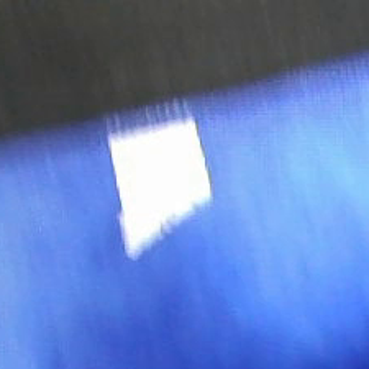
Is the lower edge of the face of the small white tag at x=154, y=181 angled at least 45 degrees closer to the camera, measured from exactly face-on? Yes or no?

No

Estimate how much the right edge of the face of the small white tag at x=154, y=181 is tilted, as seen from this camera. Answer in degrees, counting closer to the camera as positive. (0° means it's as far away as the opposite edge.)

-6

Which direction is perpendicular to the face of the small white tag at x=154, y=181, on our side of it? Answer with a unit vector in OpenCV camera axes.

x=0.14, y=-0.35, z=-0.93

